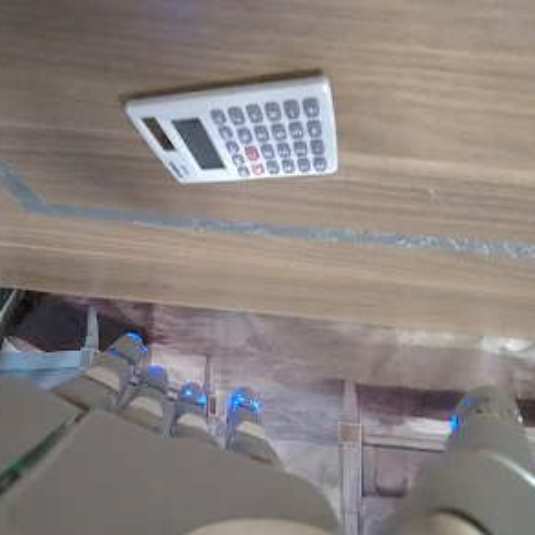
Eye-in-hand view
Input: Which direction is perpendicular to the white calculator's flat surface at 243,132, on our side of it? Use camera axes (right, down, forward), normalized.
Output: (-0.09, 0.93, -0.36)
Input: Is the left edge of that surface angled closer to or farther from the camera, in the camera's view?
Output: Farther.
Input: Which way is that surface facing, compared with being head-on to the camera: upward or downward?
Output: Down.
